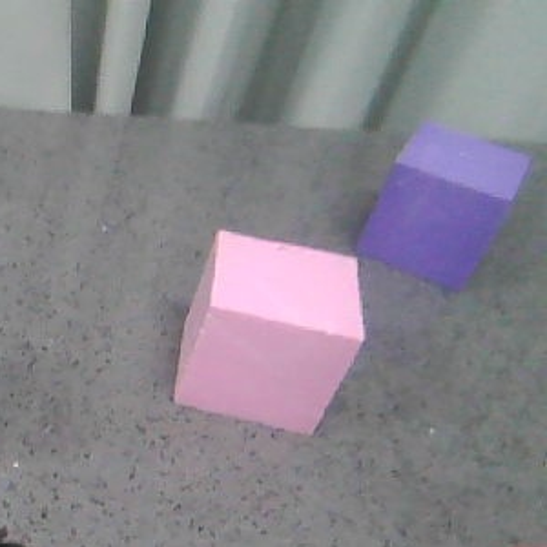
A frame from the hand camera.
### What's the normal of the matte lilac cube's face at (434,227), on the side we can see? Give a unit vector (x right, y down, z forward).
[-0.32, 0.46, -0.83]

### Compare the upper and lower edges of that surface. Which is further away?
Lower

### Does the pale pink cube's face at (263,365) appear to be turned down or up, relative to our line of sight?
Down

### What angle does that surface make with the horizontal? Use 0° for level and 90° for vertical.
89°

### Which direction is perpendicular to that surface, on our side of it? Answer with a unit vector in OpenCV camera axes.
[-0.03, 0.57, -0.82]

